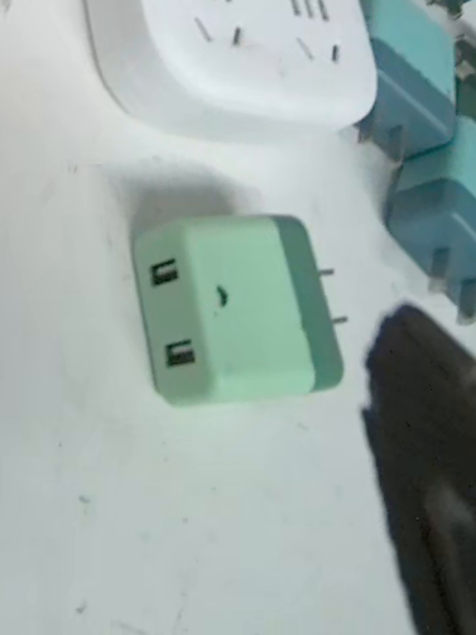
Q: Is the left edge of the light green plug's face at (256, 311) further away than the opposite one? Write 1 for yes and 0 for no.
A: 0
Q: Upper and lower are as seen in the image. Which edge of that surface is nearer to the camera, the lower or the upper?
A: Lower
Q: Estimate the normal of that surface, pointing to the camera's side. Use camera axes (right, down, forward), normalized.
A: (0.61, -0.16, -0.77)
